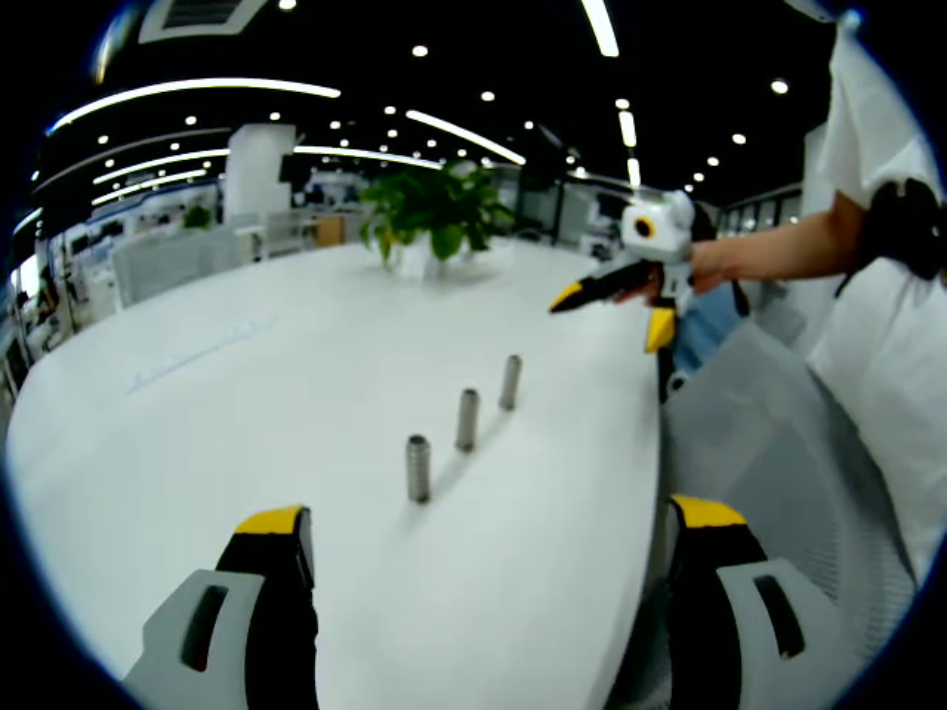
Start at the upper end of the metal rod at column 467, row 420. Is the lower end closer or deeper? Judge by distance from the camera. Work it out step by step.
Ends: lower column 464, row 451; upper column 471, row 389
Axis, upper to lower (right, down, forward): x=-0.09, y=0.88, z=0.47
Result: deeper
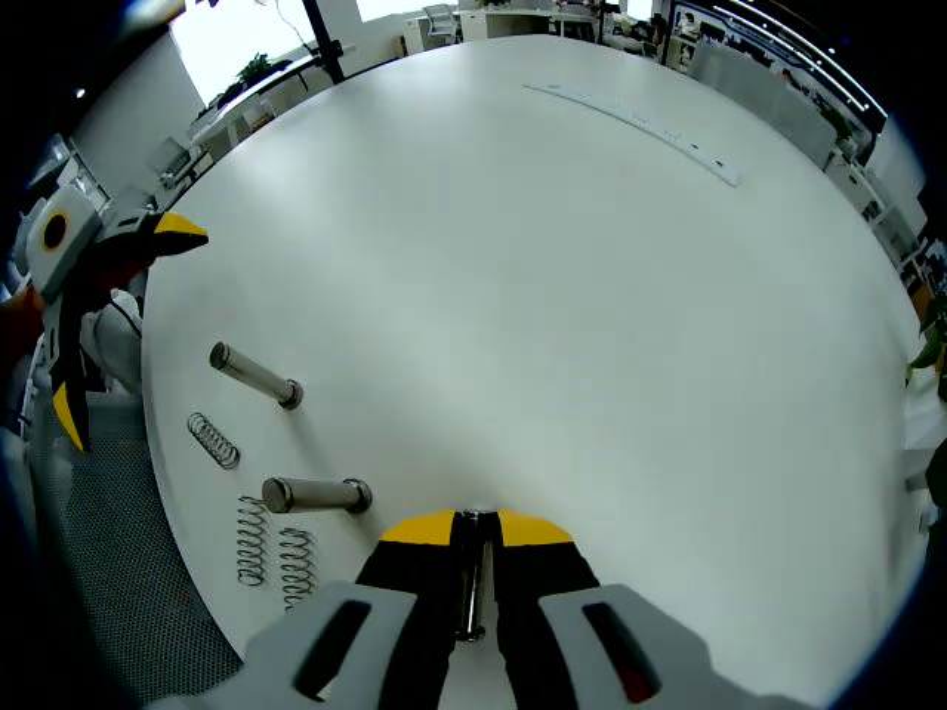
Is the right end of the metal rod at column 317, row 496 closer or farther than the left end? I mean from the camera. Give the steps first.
Ends: right column 372, row 495; left column 262, row 493
Axis, left to right (right, down, forward): x=0.12, y=0.40, z=0.91
Result: farther
